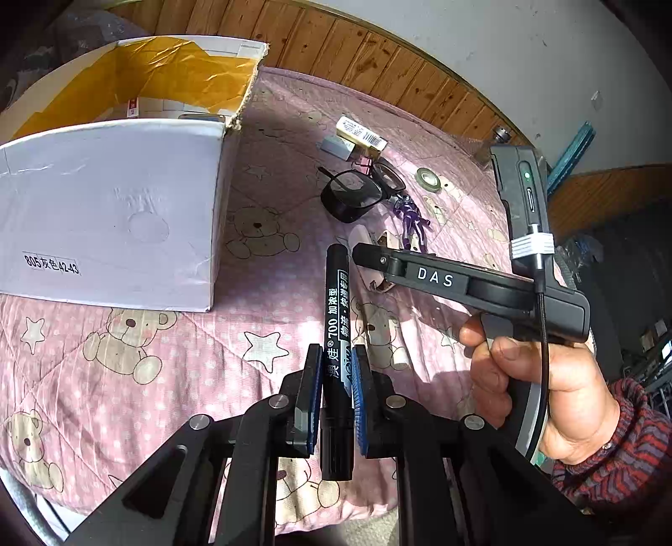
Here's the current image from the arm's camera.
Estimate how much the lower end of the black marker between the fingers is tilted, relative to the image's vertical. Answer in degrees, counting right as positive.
0
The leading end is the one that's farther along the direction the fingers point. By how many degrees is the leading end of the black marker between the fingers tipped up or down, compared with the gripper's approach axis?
up by 35 degrees
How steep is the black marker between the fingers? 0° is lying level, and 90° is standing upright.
5 degrees
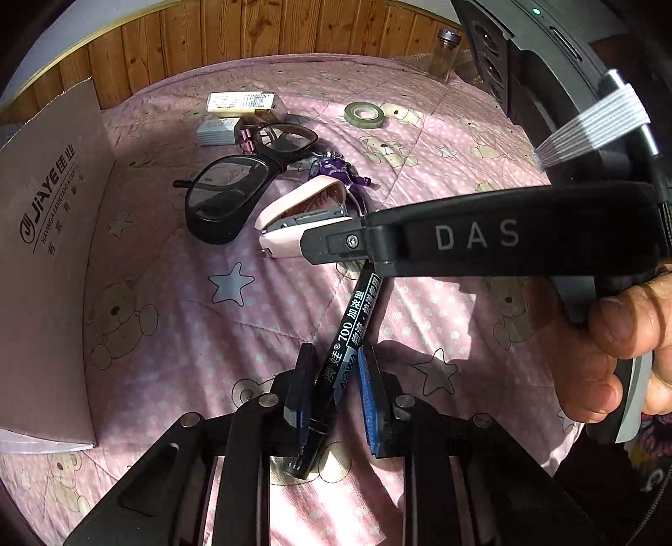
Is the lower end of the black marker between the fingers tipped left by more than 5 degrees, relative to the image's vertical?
yes
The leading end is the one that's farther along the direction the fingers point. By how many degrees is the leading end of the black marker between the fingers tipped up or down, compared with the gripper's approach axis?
up by 42 degrees
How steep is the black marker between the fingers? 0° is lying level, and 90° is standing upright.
1 degree
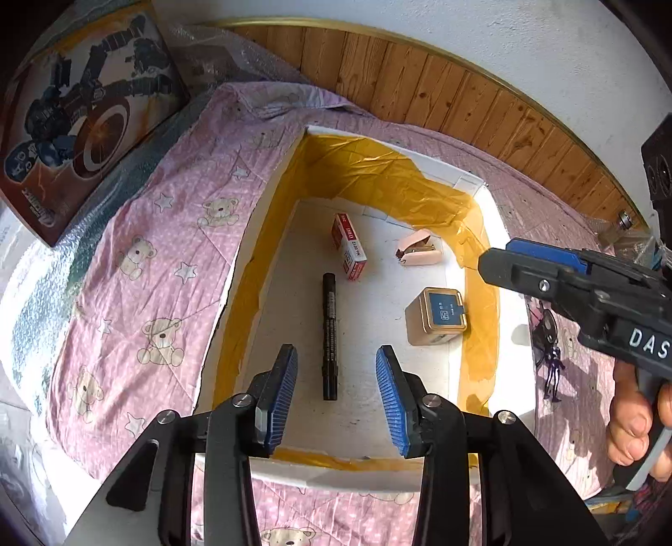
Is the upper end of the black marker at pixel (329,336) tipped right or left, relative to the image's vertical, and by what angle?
left by 1 degree
